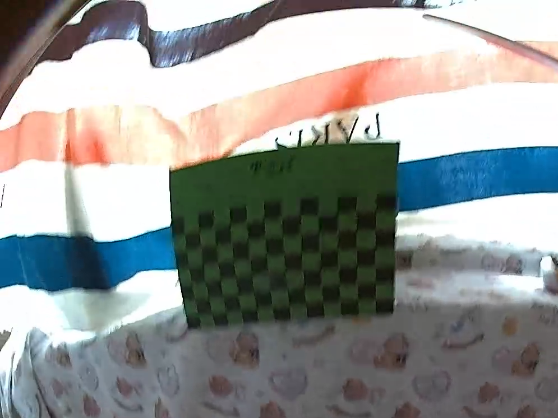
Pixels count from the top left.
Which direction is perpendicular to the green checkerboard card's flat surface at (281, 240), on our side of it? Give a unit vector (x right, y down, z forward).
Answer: x=-0.23, y=0.10, z=-0.97
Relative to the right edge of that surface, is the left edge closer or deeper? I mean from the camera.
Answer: Deeper
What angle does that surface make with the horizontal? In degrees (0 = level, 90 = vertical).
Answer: 87°
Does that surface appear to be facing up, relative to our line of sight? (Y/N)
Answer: N
